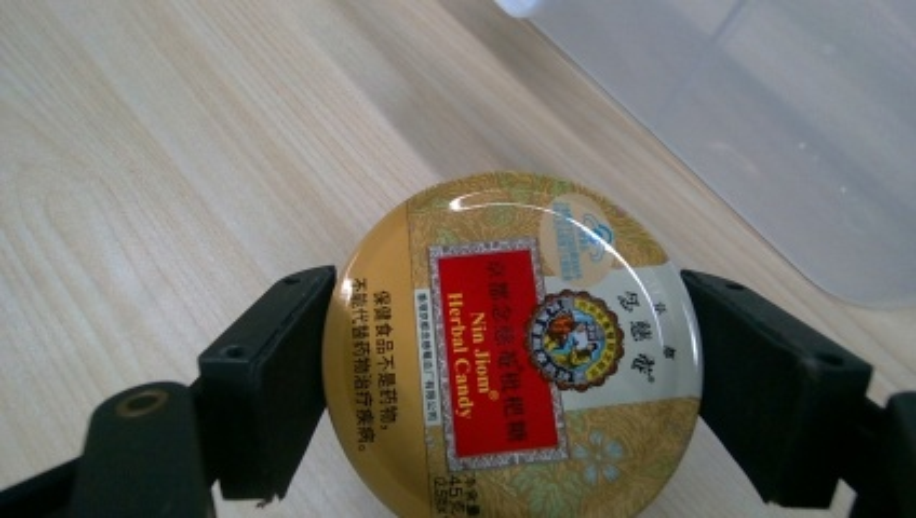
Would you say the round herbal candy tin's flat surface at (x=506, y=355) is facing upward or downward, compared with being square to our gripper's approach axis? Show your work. Normal (right, down, forward): [-0.01, -0.18, -0.98]
Fingers: [-0.01, -0.31, 0.95]
Result: up
